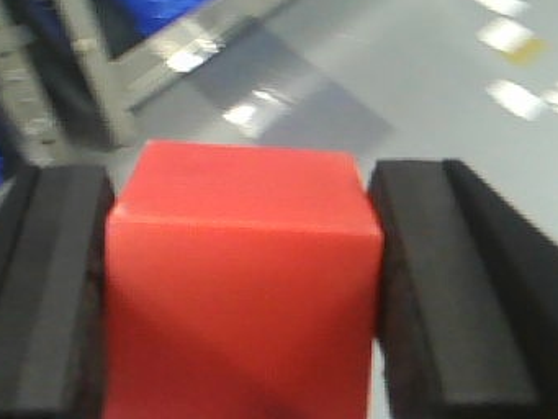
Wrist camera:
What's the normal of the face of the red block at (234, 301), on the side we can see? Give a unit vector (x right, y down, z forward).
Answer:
[-0.01, 0.54, -0.84]
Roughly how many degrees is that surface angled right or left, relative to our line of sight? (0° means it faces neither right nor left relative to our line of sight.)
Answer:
Left by 4°.
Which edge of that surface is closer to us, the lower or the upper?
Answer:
Upper.
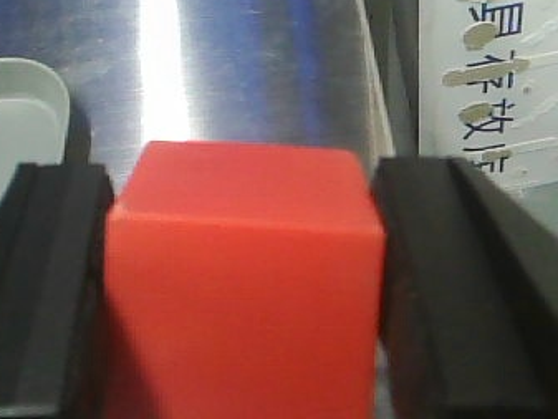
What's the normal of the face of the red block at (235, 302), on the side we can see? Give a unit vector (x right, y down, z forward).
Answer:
[0.07, 0.39, -0.92]
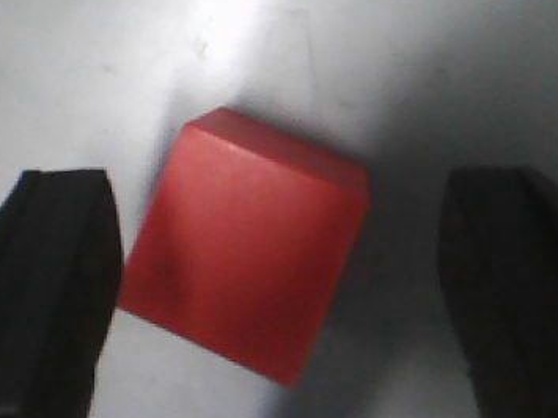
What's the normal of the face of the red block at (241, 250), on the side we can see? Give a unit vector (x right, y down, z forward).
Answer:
[-0.10, 0.15, -0.98]
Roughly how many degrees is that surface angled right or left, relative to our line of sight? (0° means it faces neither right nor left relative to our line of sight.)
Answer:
Left by 9°.
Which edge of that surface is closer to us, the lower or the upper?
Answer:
Upper.
